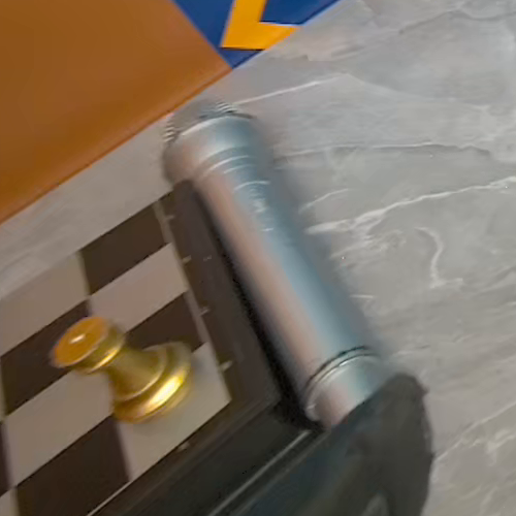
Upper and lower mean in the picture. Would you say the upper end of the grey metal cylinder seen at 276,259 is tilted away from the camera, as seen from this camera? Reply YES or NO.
YES
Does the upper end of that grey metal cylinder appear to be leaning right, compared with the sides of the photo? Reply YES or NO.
NO
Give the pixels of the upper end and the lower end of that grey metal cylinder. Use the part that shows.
199,105 and 352,411
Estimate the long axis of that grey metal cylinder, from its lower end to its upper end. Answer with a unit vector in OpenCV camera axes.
x=-0.32, y=-0.64, z=0.70
